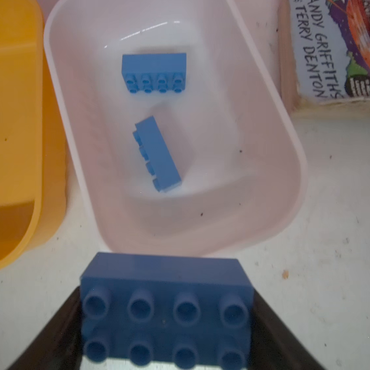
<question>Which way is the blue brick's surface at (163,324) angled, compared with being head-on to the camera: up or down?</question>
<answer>down</answer>
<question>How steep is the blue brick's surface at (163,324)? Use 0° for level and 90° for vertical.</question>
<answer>18°</answer>
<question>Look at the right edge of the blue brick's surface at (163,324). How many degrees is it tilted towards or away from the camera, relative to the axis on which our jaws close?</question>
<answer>3° towards</answer>
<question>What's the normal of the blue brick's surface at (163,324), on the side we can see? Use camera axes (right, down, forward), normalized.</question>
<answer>x=0.08, y=0.21, z=-0.97</answer>
